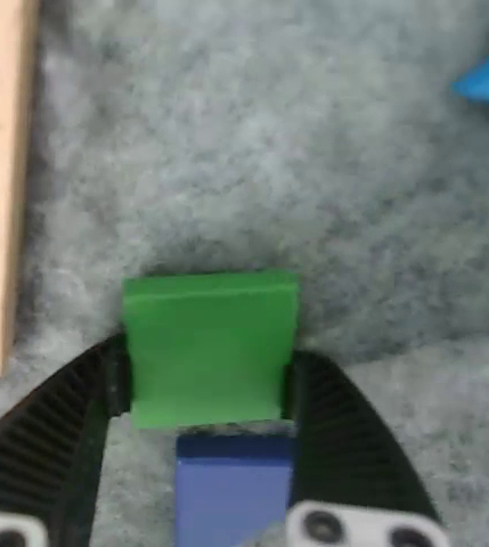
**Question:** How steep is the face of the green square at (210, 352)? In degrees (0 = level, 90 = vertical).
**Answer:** 4°

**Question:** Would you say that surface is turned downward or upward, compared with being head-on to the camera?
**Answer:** Down

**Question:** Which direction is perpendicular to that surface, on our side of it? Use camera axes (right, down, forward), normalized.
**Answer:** (0.14, 0.50, -0.85)

